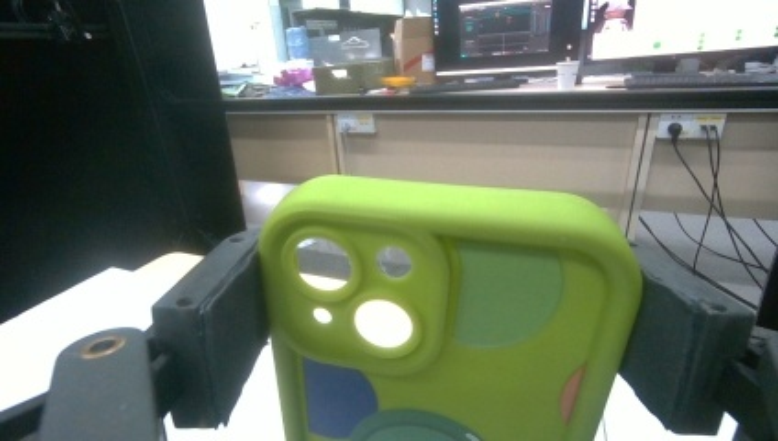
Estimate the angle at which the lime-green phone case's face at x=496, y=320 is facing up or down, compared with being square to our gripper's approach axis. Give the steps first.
Normal (right, down, forward): x=-0.15, y=0.28, z=-0.95
Fingers: x=-0.01, y=-0.29, z=0.96
Result: 1 degree up.
